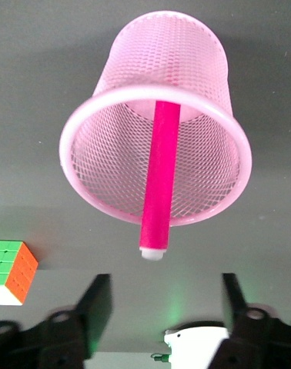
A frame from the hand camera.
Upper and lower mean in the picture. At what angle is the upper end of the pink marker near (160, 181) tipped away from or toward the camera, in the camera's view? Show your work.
Ends: upper (168, 102); lower (152, 260)
Axis, lower to upper (right, down, forward): x=0.10, y=-0.99, z=0.06
Result: 5 degrees away
